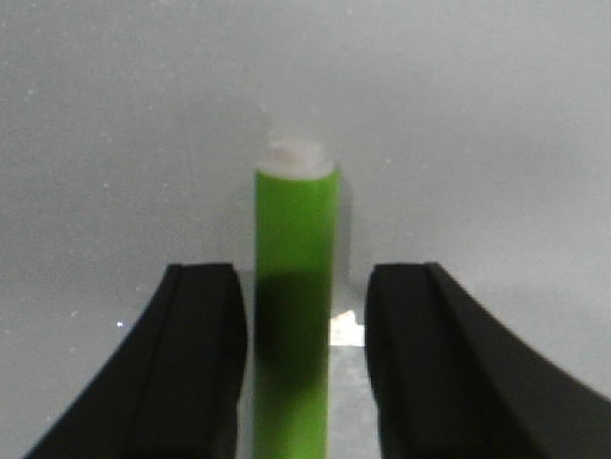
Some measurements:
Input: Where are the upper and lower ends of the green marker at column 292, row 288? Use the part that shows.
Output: column 294, row 139 and column 291, row 458
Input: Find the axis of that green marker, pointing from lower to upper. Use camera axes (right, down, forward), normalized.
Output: [0.01, -0.94, -0.35]
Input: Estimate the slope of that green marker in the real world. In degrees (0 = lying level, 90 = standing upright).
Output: 3 degrees
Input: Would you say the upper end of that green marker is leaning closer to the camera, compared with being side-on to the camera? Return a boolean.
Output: True
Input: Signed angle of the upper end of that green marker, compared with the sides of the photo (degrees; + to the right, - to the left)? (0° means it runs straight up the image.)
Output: 1
